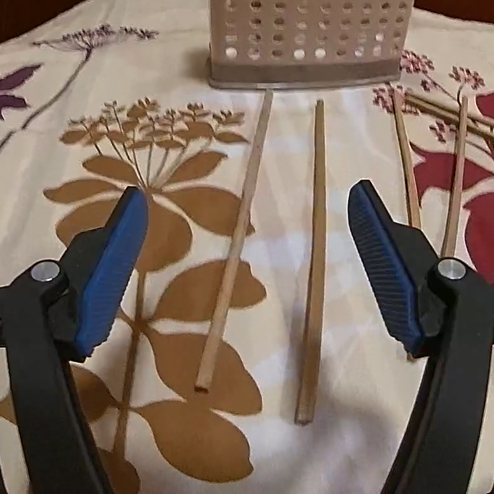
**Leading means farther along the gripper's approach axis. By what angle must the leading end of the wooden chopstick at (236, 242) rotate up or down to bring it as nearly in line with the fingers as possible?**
Turn it down by 15°

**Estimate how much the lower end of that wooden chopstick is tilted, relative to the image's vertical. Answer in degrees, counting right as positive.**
-13

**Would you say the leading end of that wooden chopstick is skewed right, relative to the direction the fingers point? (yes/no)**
Yes

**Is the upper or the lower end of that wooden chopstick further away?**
Upper

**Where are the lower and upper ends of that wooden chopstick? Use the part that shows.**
(201, 391) and (270, 90)

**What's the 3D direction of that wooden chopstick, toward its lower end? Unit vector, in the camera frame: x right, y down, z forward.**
x=-0.15, y=0.78, z=-0.60

